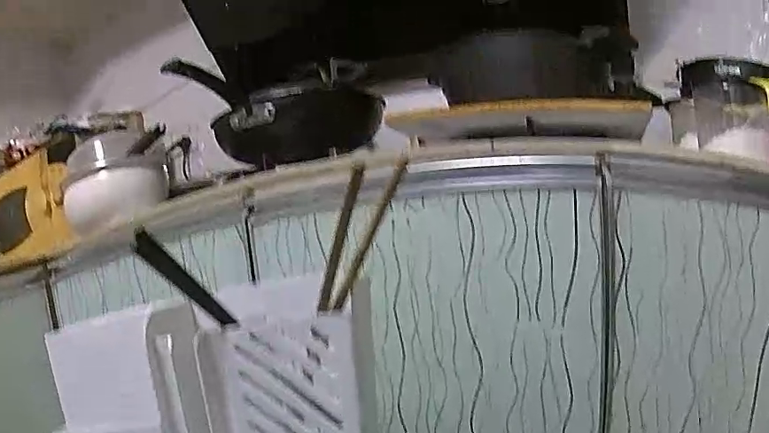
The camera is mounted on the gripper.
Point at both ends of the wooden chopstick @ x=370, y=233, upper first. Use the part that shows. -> x=407, y=155 and x=336, y=312
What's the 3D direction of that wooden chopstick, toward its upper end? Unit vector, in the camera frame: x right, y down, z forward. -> (0.39, -0.92, 0.03)
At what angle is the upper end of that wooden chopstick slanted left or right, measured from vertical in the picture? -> 24 degrees right
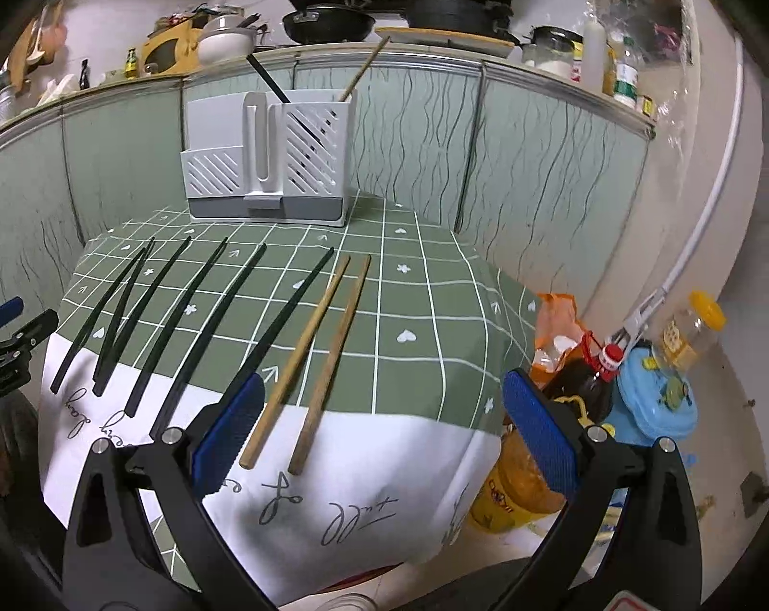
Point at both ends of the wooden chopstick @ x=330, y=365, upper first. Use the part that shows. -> x=370, y=255 and x=294, y=475
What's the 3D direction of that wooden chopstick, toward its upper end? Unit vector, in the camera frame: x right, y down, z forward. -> (0.13, -0.61, 0.78)
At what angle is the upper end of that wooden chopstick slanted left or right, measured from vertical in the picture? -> 19 degrees right
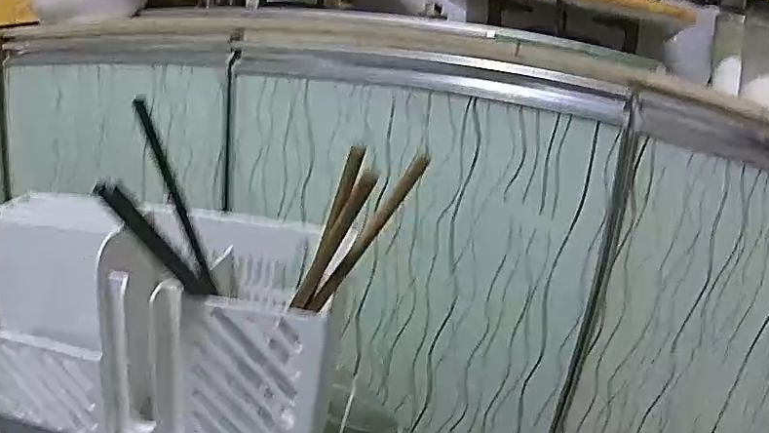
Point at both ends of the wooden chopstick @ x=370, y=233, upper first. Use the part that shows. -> x=426, y=155 and x=312, y=311
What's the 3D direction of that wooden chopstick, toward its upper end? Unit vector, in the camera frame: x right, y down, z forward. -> (0.57, -0.77, -0.28)
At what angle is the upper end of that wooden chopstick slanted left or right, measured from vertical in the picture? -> 36 degrees right
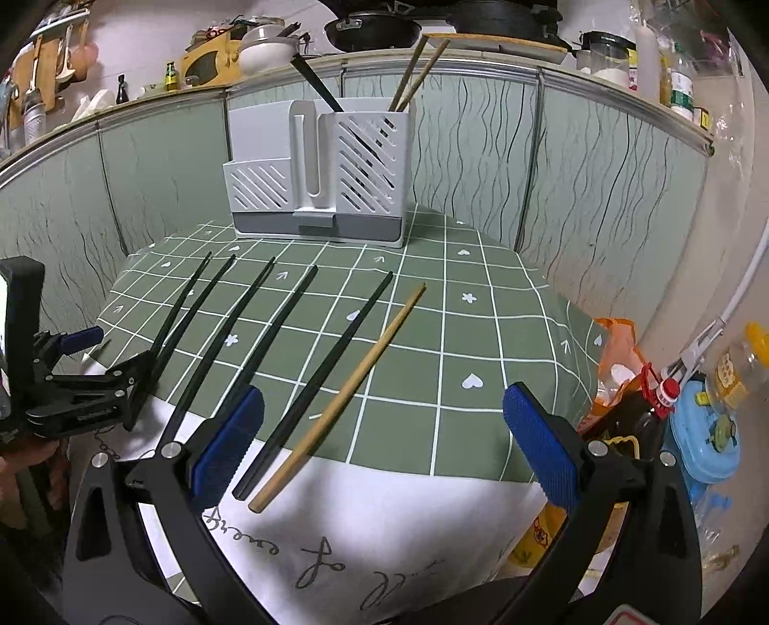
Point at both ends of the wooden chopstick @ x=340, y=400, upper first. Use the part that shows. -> x=424, y=284 and x=254, y=512
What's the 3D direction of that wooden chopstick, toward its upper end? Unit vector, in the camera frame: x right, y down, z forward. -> (0.45, -0.56, 0.70)
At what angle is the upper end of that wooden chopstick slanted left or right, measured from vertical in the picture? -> 37 degrees right
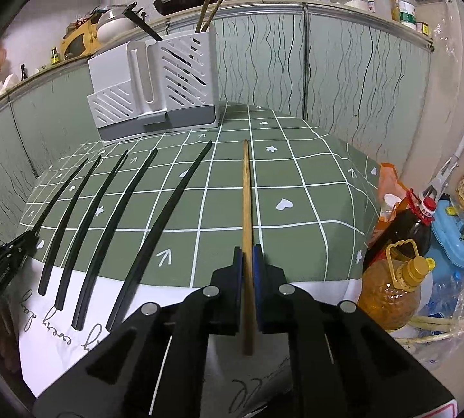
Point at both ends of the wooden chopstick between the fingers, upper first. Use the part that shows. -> x=245, y=139 and x=249, y=355
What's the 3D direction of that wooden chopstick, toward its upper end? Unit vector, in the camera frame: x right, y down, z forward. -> (0.04, -0.70, 0.72)
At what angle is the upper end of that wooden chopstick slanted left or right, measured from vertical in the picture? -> 1 degree left
